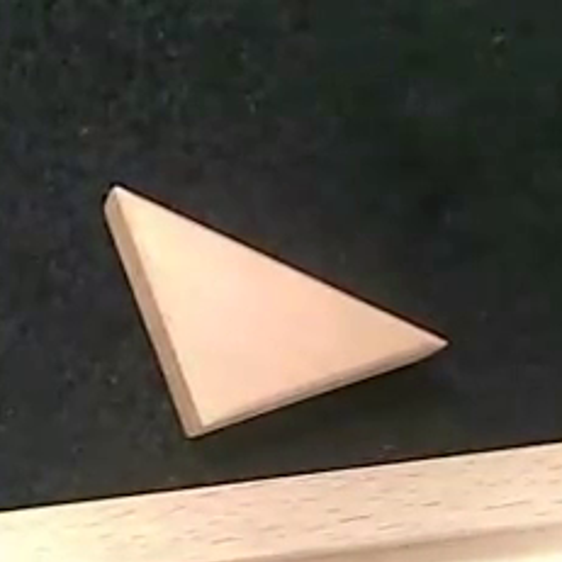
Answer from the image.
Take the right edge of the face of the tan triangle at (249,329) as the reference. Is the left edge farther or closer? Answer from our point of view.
Closer
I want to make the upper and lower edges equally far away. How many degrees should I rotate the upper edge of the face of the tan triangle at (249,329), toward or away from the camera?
Turn it toward the camera by 20 deg
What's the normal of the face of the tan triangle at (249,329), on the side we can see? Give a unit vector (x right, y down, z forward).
x=0.34, y=-0.36, z=-0.87
